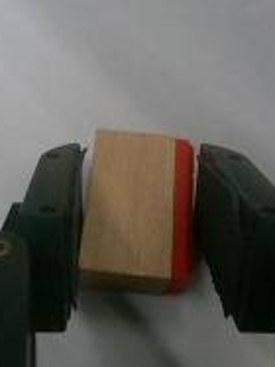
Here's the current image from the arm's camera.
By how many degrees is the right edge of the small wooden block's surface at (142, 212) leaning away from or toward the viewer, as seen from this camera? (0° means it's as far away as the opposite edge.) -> away from the viewer by 5°
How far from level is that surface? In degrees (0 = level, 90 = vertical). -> 1°
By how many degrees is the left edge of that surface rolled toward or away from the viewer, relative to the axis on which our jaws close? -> 0°
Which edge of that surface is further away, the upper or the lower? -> the upper edge
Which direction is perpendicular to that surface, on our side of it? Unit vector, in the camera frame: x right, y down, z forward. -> x=0.07, y=-0.46, z=-0.89
